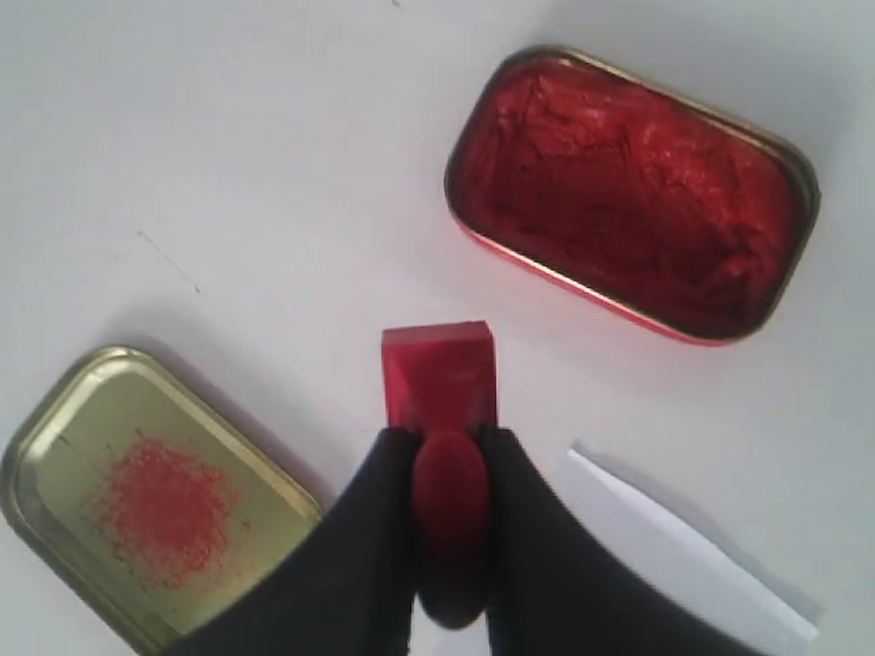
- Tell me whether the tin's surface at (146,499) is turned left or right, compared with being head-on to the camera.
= left
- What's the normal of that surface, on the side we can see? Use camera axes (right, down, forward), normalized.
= (-0.12, -0.15, -0.98)
